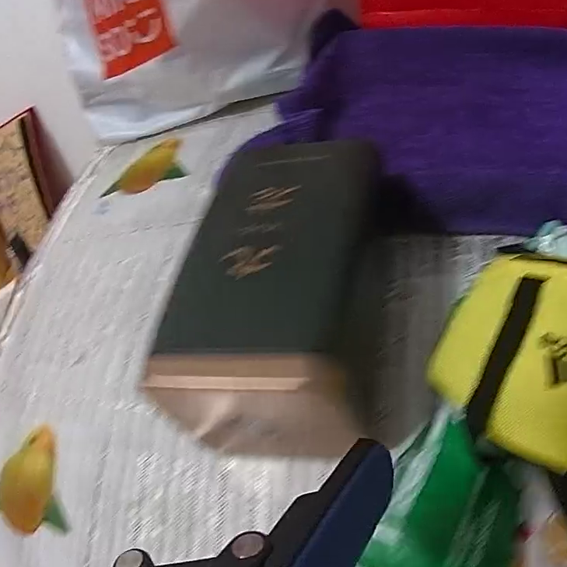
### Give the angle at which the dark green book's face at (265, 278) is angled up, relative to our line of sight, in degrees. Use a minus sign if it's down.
42

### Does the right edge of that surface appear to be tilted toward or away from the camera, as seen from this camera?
Toward the camera.

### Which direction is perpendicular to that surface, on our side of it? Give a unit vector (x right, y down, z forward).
x=-0.32, y=-0.63, z=-0.71

